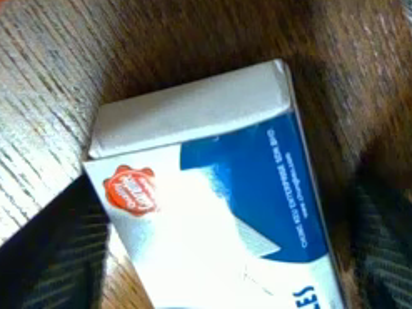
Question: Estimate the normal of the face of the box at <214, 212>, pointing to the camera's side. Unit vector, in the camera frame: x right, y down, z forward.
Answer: [-0.07, 0.62, -0.78]

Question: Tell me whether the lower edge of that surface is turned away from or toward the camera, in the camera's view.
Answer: Away from the camera.

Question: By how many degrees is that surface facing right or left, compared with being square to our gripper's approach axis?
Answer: 1° left.

